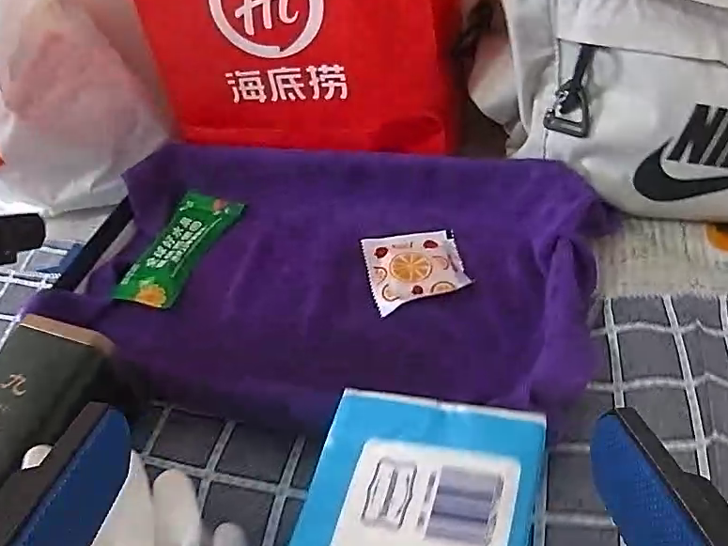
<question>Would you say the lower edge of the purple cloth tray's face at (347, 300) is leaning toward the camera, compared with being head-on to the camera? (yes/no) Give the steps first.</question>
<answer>Normal (right, down, forward): (-0.13, -0.70, -0.70)
Result: yes</answer>
